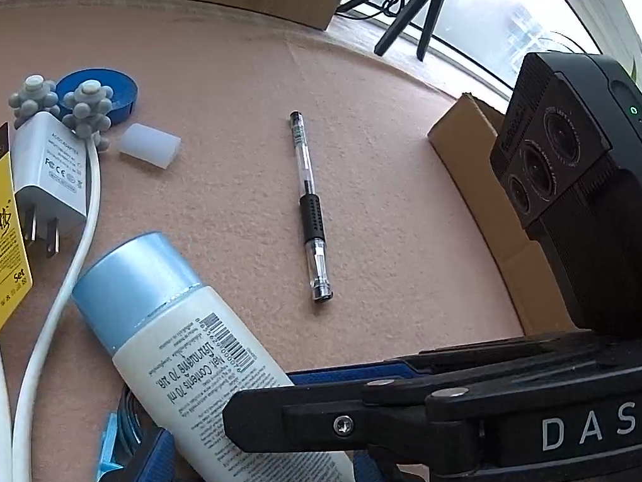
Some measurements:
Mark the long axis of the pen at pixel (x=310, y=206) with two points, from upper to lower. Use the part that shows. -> (x=295, y=111) and (x=322, y=301)
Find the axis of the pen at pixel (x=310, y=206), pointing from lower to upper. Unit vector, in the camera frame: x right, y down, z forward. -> [-0.11, -0.80, 0.58]
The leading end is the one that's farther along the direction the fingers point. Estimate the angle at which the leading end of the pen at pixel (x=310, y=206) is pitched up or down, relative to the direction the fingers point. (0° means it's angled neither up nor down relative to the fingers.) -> 52° up
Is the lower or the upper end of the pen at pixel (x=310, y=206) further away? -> the upper end
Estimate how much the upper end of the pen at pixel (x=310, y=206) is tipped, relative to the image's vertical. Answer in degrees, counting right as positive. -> -8
